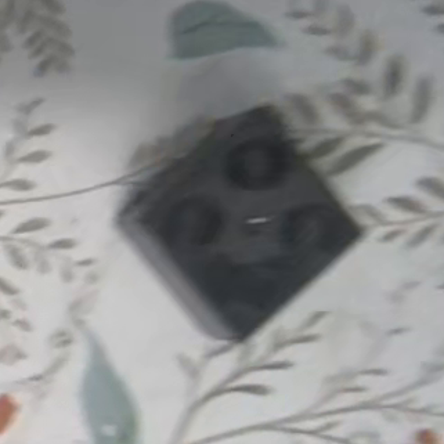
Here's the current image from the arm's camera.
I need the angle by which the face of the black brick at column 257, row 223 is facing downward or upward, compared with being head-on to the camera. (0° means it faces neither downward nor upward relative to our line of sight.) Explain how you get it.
Normal (right, down, forward): [0.34, -0.04, -0.94]
Result: 2 degrees up
